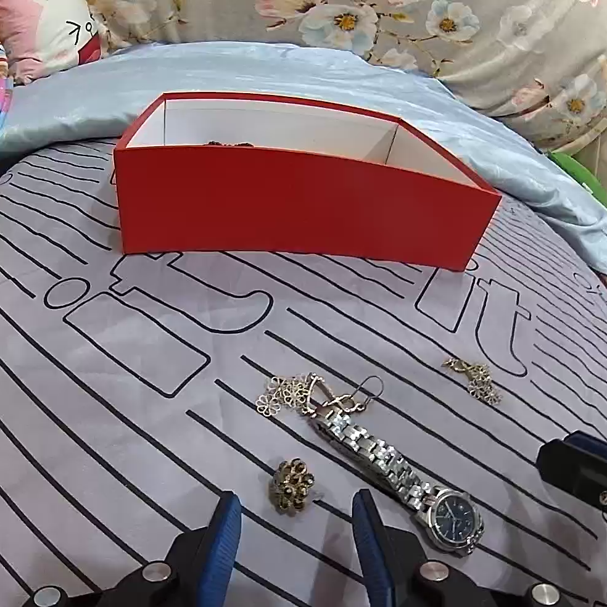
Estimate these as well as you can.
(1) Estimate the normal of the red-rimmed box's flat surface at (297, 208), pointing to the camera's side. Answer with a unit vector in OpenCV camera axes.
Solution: (0.16, 0.69, -0.71)
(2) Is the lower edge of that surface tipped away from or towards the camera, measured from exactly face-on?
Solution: away
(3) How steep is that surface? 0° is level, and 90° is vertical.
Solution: 89 deg
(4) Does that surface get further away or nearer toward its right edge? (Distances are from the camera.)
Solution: further away
